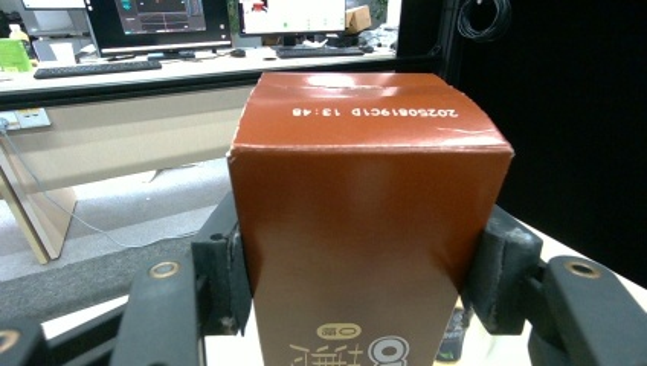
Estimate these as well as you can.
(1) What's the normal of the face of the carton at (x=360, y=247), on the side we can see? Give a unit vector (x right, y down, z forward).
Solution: x=0.06, y=0.53, z=-0.84
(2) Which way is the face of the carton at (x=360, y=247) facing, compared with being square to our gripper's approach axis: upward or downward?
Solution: down
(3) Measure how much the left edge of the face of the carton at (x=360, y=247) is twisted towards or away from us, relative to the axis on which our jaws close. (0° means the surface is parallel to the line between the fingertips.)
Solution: 3° towards
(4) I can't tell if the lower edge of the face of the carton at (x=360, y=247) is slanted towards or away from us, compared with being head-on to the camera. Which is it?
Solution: away
